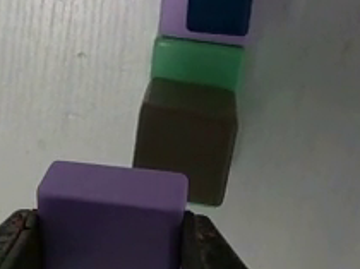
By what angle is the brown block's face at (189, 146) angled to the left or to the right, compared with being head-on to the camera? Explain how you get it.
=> Normal (right, down, forward): [-0.06, 0.35, -0.94]
Result: left by 3 degrees
